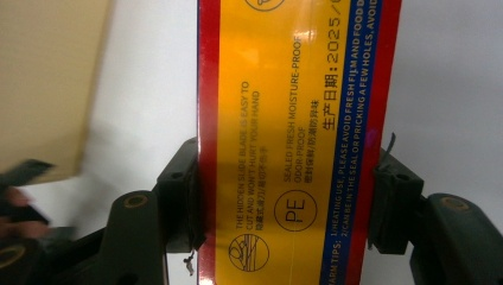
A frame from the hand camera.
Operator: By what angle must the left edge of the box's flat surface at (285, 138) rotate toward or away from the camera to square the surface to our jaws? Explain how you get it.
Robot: Normal (right, down, forward): x=-0.05, y=0.20, z=-0.98
Line between the fingertips: x=1.00, y=0.01, z=0.01
Result: Turn it toward the camera by 3 degrees
